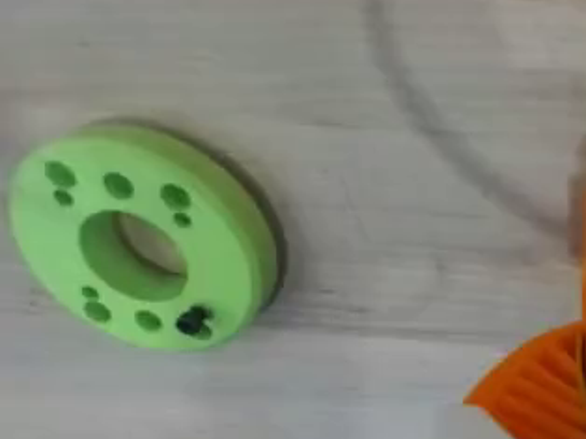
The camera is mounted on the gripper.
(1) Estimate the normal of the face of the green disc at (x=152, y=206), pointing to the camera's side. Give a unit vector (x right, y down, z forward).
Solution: x=-0.40, y=0.44, z=-0.80
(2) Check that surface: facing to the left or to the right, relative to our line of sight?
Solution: To the left
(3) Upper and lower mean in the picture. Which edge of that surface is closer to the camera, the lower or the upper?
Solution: The upper edge
